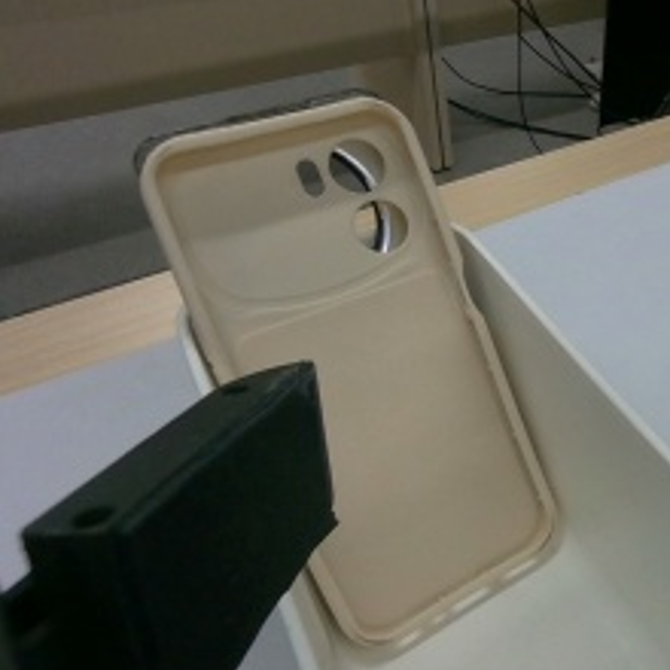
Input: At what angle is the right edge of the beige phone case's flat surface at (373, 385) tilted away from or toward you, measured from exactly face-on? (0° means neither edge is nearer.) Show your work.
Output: Normal (right, down, forward): [0.09, -0.01, -1.00]
Result: Away from me by 8°.
